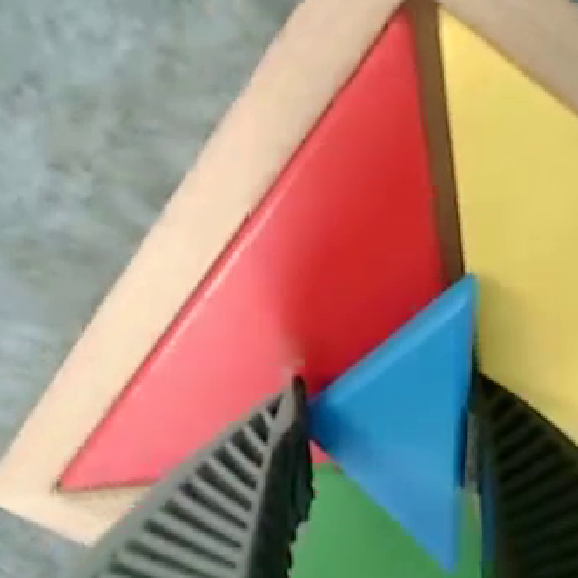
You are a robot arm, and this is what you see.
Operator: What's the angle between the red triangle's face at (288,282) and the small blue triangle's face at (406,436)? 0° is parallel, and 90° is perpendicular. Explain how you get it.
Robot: Normal (right, down, forward): [-0.11, 0.49, -0.86]
Other normal: [-0.25, 0.43, -0.87]
Result: 8 degrees.
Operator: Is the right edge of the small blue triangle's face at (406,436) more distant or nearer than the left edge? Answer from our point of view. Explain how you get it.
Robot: Normal (right, down, forward): [-0.25, 0.43, -0.87]
Result: Nearer.
